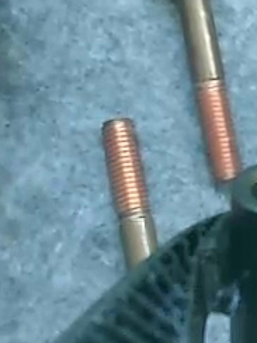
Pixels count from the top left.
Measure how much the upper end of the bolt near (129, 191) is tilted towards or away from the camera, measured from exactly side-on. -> Away by 8 degrees
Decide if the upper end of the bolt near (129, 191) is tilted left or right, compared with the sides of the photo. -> Left
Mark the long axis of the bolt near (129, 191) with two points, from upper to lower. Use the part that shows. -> (114, 119) and (144, 265)
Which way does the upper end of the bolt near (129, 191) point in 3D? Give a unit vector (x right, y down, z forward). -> x=-0.20, y=-0.97, z=0.16
